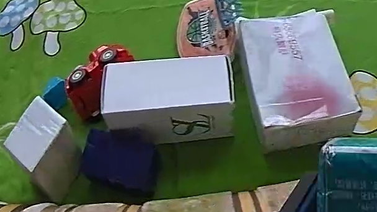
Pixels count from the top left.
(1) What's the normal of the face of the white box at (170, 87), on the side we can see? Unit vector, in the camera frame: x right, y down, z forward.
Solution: (-0.10, -0.52, -0.85)
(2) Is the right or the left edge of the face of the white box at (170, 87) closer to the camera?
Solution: Right.
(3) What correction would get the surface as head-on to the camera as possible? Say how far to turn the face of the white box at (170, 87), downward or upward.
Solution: Turn it down by 35°.
